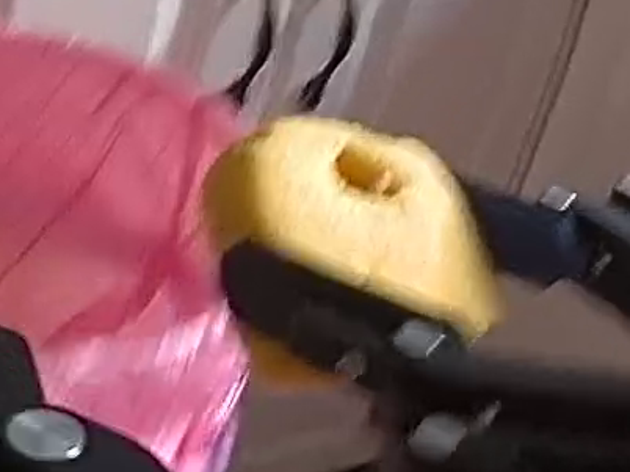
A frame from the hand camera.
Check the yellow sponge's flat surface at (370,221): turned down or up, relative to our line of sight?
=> up
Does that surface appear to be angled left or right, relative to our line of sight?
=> right
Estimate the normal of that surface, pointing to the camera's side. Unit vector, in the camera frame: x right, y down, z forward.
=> (0.52, -0.58, -0.63)
